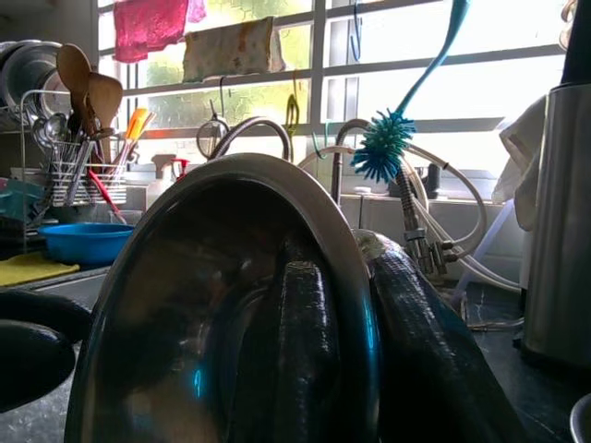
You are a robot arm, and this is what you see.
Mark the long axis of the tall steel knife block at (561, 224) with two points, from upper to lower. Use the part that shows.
(571, 85) and (553, 360)

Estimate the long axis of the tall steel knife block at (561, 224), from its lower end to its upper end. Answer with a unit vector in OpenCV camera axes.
x=0.05, y=-1.00, z=-0.04

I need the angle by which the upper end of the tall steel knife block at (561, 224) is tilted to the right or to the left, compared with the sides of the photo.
right by 4 degrees

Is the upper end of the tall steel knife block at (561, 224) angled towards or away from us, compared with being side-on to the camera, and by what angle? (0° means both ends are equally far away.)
0 degrees

